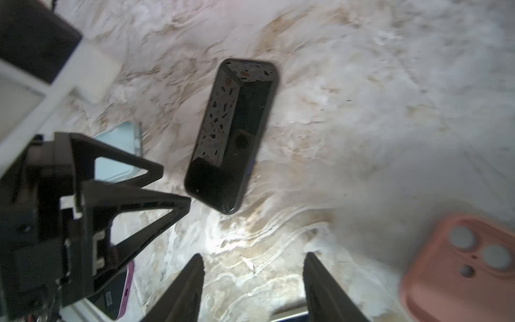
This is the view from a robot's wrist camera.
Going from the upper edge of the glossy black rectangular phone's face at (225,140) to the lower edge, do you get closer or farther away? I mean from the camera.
Closer.
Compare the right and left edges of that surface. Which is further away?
The left edge.
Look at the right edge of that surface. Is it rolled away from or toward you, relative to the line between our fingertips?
Toward.
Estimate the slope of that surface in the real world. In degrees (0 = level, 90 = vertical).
1 degree.
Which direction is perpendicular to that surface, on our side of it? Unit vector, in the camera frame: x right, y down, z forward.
(-0.37, -0.11, -0.92)
